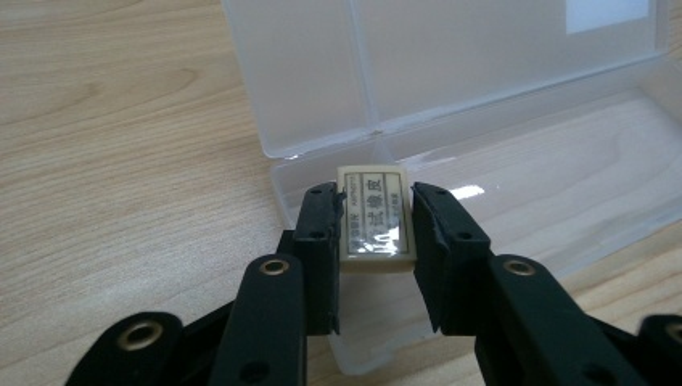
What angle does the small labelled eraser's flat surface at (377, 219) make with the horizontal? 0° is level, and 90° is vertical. 5°
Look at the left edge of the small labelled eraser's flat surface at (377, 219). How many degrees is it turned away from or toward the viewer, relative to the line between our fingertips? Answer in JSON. {"direction": "toward", "degrees": 1}
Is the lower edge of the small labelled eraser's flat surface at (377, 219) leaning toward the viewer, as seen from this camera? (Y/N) Y
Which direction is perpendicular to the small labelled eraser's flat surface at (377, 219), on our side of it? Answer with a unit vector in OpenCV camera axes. x=0.02, y=-0.49, z=-0.87
